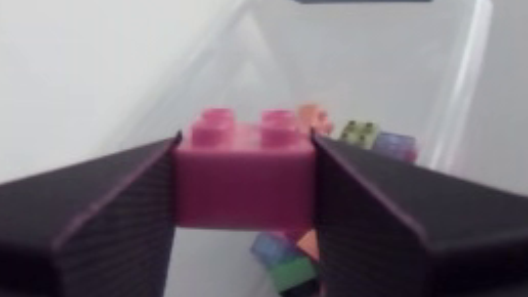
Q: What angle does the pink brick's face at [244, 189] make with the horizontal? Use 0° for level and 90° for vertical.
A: 61°
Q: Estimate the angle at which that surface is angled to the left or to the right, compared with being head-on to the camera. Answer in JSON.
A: {"direction": "left", "degrees": 3}
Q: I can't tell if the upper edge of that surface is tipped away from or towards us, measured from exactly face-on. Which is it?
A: towards
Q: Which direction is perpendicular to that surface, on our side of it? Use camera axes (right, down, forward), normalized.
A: (0.00, 0.30, -0.95)
